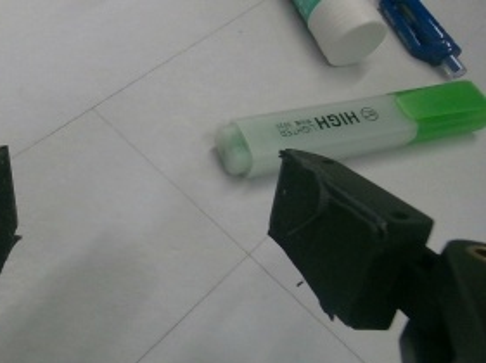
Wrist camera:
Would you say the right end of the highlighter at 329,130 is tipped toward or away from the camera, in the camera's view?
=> away
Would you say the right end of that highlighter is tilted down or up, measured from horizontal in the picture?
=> up
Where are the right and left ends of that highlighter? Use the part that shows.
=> 485,104 and 216,148
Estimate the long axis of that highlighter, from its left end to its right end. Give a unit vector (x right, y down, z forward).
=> x=0.88, y=-0.16, z=0.44
